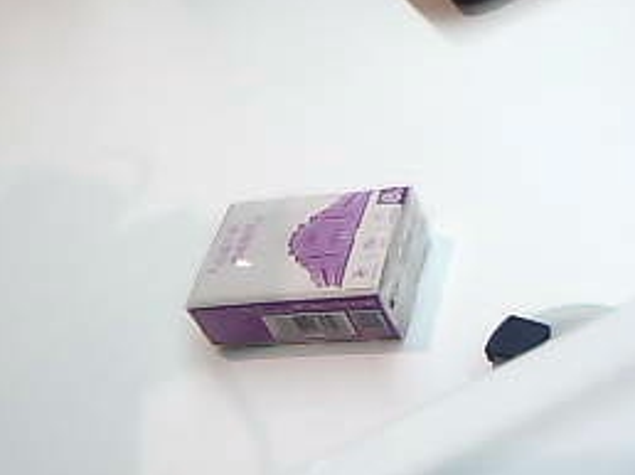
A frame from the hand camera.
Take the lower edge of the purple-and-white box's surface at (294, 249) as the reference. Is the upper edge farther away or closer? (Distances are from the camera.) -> Farther away.
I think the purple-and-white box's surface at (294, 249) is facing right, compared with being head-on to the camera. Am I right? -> No.
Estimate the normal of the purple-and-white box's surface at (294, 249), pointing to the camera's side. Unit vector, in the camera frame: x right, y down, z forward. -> [-0.35, -0.70, -0.62]
